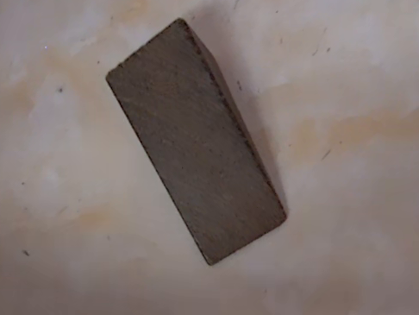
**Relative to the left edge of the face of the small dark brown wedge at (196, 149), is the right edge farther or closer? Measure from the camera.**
closer

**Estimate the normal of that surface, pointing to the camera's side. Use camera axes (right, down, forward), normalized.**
(-0.21, 0.06, -0.98)

